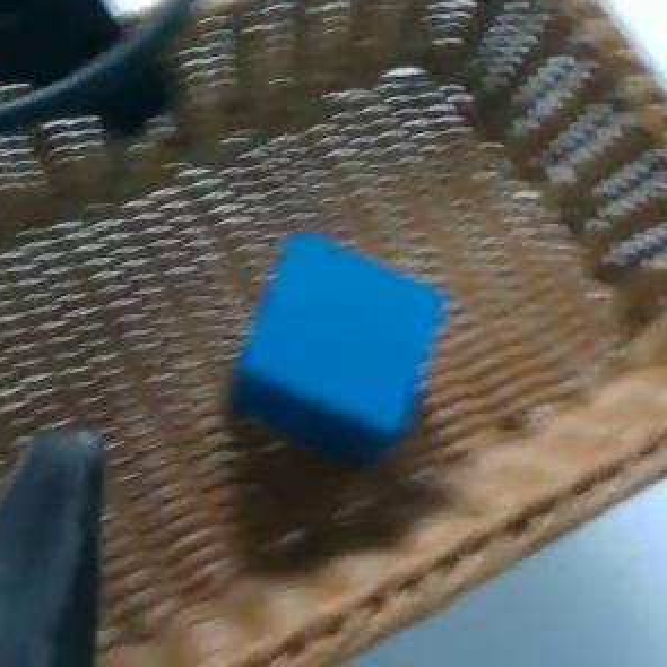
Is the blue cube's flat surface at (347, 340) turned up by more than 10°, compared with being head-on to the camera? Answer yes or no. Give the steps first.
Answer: Normal (right, down, forward): (0.13, -0.34, -0.93)
Result: yes
